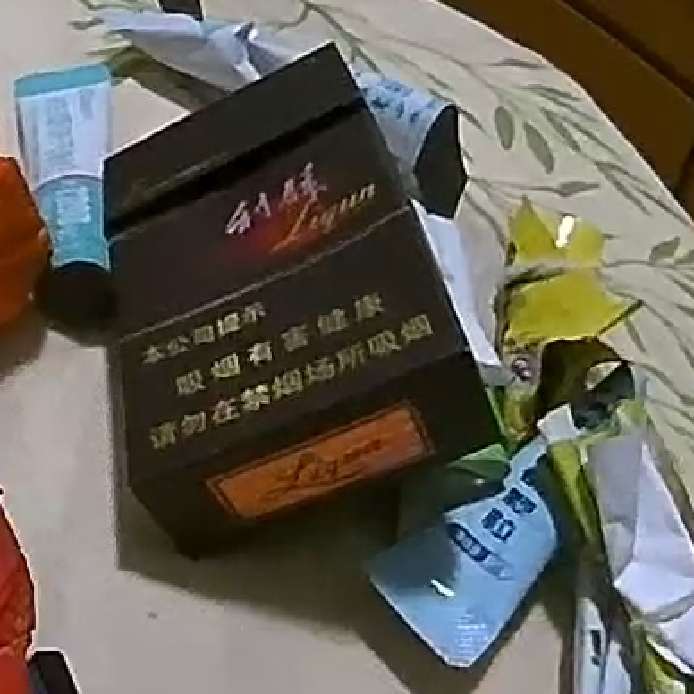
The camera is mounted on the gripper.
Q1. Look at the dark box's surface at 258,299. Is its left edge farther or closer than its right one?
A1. farther

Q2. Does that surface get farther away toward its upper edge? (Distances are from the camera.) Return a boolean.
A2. true

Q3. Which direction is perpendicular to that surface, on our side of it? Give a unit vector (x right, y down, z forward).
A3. [-0.31, -0.64, -0.71]

